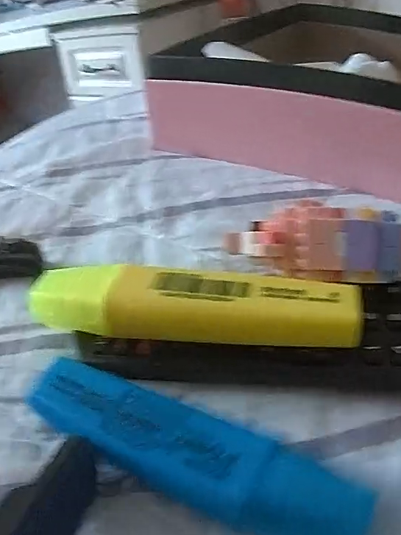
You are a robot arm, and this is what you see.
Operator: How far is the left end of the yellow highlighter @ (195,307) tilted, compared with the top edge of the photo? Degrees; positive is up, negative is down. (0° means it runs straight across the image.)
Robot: 4
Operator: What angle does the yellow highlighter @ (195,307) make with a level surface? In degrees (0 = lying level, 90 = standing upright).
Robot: 0°.
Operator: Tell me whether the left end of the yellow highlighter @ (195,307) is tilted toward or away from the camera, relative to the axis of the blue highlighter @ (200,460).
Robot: Toward.
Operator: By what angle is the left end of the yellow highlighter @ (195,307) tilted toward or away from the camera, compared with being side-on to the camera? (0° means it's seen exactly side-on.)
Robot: Away by 14°.
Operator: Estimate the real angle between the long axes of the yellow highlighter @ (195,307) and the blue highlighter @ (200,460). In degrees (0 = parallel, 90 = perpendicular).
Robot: 21°.
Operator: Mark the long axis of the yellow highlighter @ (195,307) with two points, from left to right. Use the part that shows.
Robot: (29,295) and (362,320)
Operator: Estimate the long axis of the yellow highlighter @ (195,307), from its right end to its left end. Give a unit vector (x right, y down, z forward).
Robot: [-0.98, -0.06, 0.21]
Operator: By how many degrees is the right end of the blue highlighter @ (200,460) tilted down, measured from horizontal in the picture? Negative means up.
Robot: 26
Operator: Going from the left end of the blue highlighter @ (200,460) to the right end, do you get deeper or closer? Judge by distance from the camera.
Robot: Closer.
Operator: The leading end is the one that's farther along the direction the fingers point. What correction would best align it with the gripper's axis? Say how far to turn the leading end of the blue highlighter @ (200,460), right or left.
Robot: Turn it right by 65°.
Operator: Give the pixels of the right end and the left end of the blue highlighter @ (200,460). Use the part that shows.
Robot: (367,532) and (41,372)
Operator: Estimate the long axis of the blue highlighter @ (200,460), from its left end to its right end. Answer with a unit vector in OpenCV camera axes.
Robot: [0.84, 0.26, -0.48]
